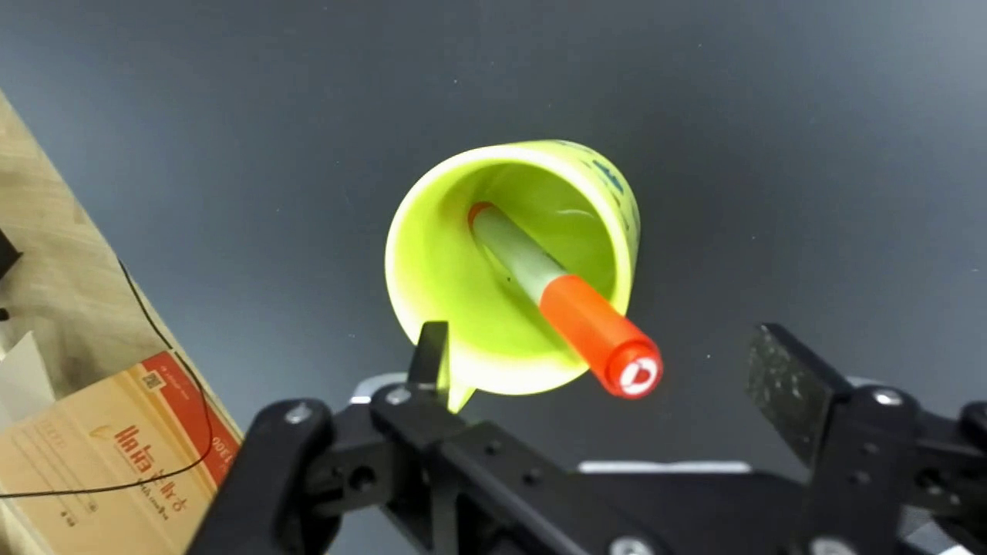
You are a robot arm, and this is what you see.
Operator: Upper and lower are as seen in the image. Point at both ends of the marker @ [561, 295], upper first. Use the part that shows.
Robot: [473, 205] and [653, 389]
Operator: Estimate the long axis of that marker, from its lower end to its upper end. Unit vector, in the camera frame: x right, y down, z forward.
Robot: [-0.33, -0.41, 0.85]
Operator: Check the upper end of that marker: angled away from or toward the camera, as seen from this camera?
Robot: away
